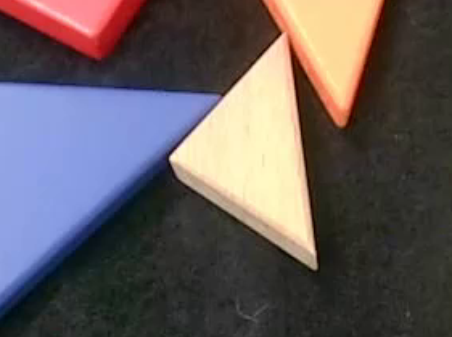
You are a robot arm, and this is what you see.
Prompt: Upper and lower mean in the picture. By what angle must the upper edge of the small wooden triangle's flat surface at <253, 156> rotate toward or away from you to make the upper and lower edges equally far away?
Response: turn it 22 deg toward me

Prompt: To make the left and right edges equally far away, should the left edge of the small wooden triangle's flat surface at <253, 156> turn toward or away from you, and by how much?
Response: turn it 2 deg away from me

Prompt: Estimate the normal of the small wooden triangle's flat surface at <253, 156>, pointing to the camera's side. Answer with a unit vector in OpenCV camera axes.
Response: [-0.01, -0.36, -0.93]

